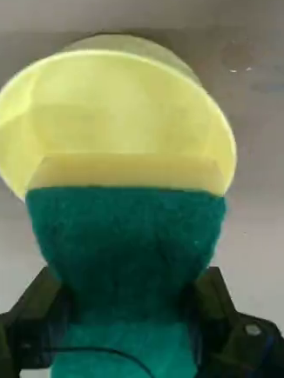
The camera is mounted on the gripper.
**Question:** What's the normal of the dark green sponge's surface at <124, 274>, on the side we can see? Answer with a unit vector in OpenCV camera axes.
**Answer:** [-0.02, 0.42, -0.91]

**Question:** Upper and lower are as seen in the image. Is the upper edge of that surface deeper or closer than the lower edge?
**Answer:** closer

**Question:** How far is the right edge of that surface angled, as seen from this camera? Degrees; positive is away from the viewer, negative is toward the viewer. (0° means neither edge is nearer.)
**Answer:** -5

